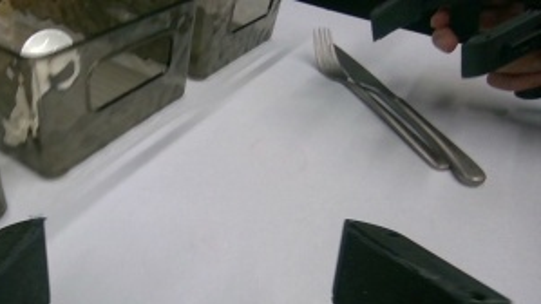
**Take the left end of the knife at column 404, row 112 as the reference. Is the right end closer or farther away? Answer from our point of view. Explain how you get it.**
Ends: right column 485, row 180; left column 331, row 50
Axis, left to right (right, down, forward): [0.39, 0.60, -0.70]
Result: closer

